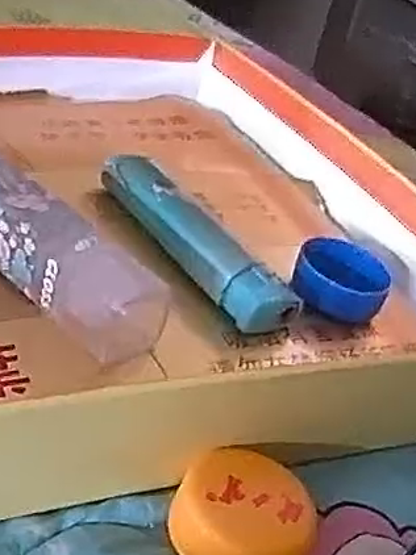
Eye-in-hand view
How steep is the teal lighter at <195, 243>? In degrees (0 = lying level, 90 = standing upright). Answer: 3 degrees
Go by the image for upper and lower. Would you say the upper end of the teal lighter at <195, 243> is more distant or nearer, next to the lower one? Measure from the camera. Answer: more distant
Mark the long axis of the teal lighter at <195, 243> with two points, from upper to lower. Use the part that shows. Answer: <108, 158> and <278, 331>
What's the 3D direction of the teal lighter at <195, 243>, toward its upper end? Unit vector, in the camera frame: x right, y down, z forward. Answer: (-0.55, -0.60, 0.59)
